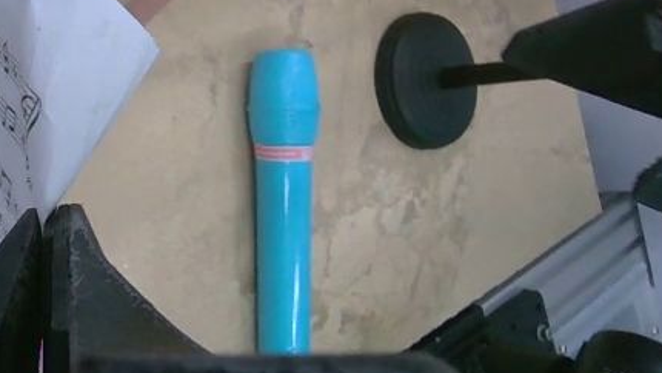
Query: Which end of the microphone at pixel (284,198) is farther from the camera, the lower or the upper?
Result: lower
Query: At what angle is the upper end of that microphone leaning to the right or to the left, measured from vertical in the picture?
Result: 1° right
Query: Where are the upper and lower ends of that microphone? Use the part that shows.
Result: (285,49) and (282,355)
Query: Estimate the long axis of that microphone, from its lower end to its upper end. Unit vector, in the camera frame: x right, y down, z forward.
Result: (0.03, -0.99, -0.12)
